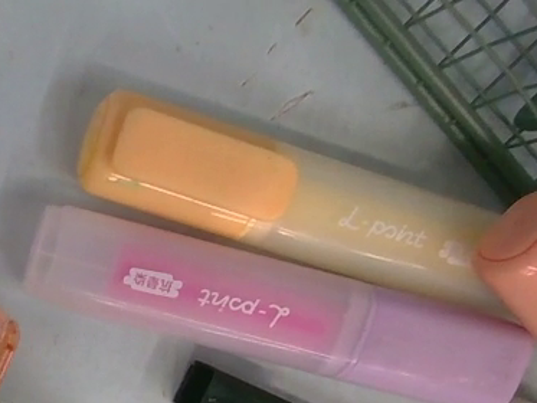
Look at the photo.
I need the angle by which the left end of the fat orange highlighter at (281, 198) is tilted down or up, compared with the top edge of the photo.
Up by 20 degrees
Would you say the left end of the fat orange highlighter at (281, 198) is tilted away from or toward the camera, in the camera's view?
Toward
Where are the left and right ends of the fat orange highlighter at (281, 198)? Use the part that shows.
(87, 129) and (529, 286)
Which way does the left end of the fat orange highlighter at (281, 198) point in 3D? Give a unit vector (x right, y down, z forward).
[-0.81, -0.36, -0.47]
